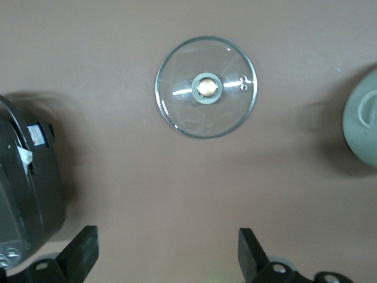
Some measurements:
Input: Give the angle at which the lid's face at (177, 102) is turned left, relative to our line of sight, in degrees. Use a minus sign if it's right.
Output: 4
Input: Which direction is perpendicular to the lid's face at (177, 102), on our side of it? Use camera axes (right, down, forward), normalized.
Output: [-0.03, 0.16, -0.99]
